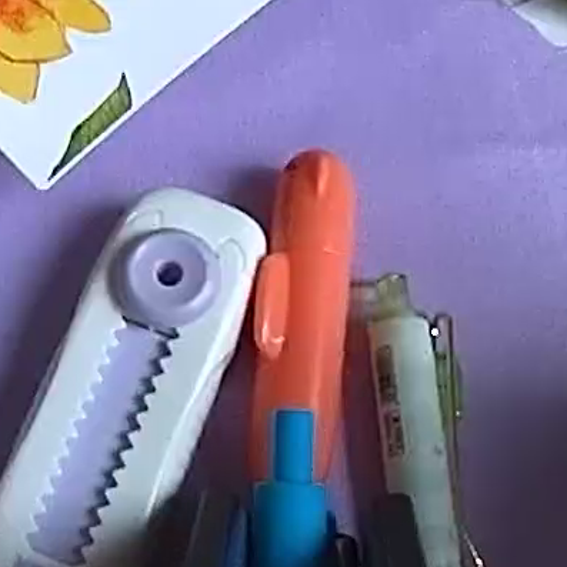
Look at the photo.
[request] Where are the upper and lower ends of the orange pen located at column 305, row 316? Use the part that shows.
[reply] column 316, row 149 and column 294, row 483
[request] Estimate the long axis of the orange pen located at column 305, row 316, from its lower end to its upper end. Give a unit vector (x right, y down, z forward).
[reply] (0.07, -0.94, 0.33)
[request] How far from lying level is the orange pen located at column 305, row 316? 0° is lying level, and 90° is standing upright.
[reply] 2 deg
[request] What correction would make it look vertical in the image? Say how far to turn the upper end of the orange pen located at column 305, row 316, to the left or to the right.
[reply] turn it left by 4 deg
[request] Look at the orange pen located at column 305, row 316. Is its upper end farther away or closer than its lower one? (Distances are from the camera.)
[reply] farther away
